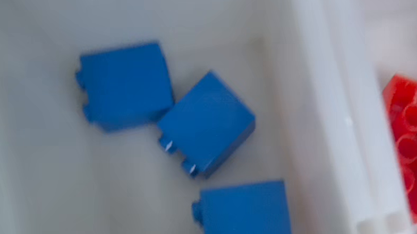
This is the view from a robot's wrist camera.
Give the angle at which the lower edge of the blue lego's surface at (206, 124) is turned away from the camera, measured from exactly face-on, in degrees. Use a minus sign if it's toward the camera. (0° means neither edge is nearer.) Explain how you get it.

Normal (right, down, forward): [-0.16, -0.35, -0.92]
Result: -20

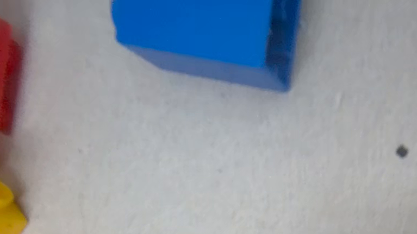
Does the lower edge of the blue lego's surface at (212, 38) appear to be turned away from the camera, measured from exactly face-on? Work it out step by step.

Normal (right, down, forward): [-0.52, -0.25, -0.82]
Result: No

